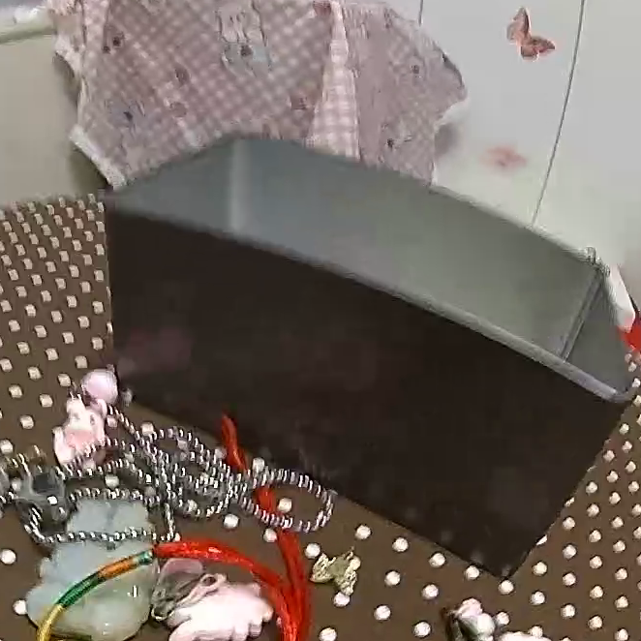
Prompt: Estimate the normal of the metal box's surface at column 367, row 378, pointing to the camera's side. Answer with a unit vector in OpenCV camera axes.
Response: x=-0.31, y=0.44, z=-0.84

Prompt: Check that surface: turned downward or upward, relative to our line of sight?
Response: Down.

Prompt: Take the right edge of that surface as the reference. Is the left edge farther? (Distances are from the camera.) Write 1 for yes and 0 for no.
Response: 1

